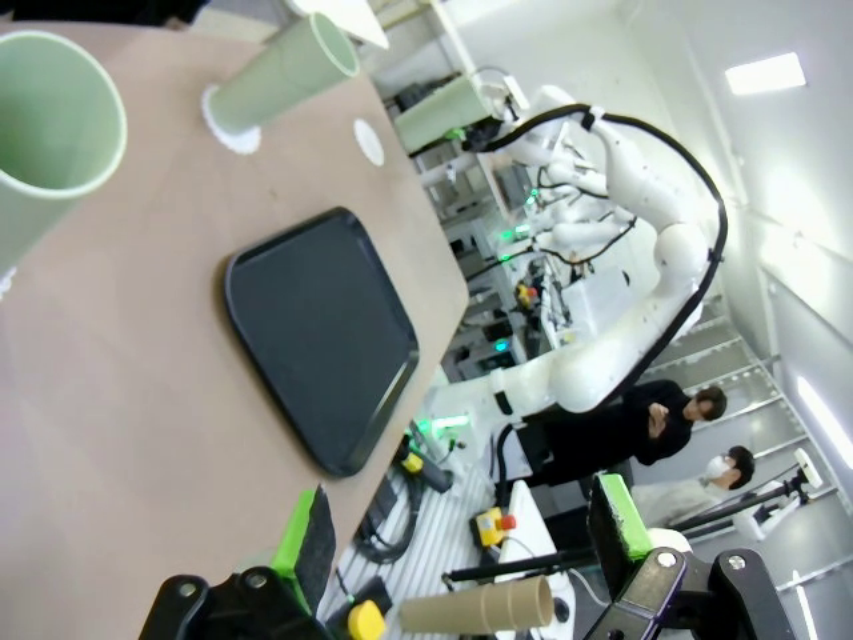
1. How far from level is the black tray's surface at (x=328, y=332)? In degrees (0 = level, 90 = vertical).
0 degrees
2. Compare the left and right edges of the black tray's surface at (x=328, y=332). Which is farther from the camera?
the right edge
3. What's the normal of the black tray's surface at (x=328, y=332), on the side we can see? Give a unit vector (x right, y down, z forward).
[0.87, -0.32, -0.38]
